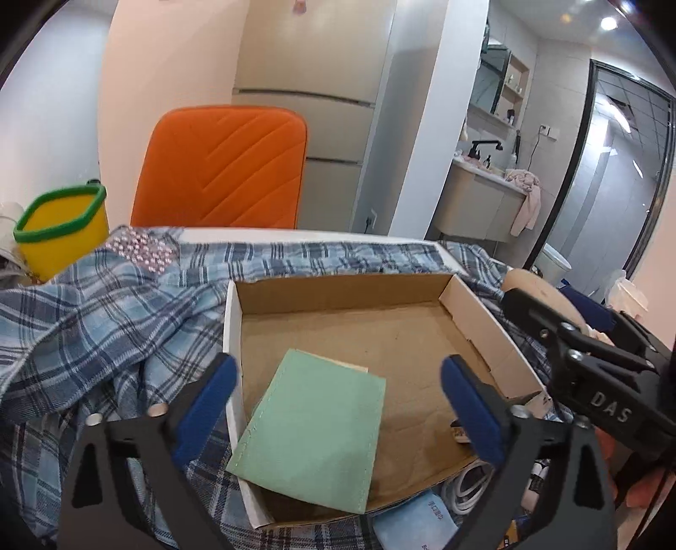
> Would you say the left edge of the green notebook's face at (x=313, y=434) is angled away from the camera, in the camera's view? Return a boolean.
False
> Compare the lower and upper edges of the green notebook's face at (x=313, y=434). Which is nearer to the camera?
The lower edge.
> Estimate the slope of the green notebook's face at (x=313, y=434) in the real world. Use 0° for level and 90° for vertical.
4 deg.
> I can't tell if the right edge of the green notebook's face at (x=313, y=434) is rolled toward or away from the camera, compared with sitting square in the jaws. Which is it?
Away from the camera.
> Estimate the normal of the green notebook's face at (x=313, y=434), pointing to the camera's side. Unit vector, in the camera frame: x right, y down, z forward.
x=0.25, y=-0.76, z=-0.60
